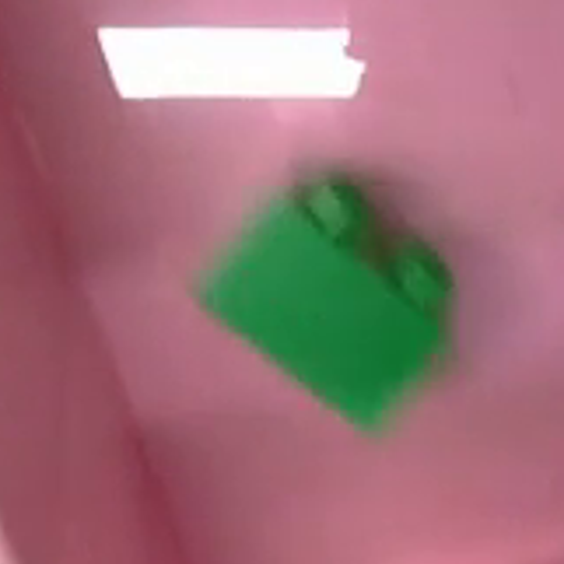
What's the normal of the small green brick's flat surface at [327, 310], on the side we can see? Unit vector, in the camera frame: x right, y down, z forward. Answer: [-0.10, 0.15, -0.98]
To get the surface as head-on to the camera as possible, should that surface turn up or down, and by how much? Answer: turn it up by 10°
